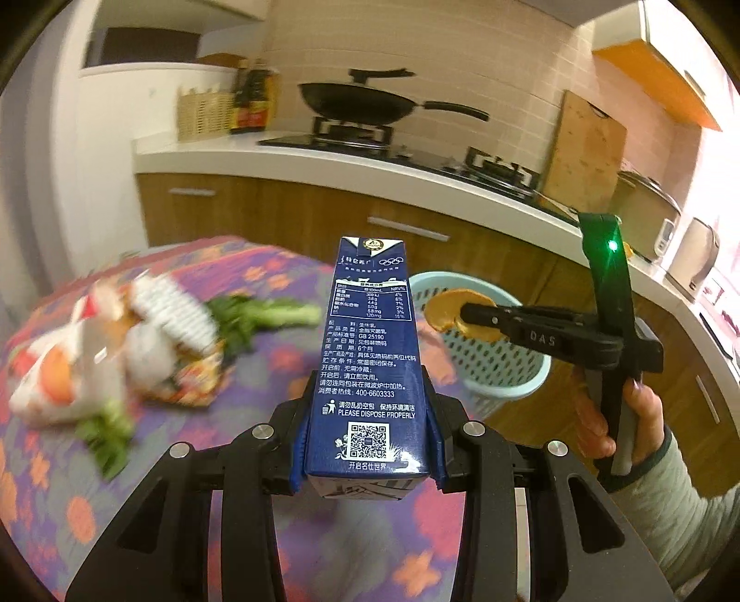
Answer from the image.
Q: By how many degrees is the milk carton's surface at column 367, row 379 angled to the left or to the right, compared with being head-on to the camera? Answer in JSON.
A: {"direction": "right", "degrees": 2}
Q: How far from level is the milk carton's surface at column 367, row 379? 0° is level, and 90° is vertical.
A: 9 degrees
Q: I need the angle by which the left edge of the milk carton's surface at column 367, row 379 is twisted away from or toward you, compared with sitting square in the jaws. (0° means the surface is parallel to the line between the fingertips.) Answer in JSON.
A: {"direction": "toward", "degrees": 1}
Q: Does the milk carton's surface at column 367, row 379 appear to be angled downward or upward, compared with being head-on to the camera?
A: up
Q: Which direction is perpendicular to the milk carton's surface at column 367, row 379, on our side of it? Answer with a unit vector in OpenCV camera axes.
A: [0.04, -0.72, -0.69]
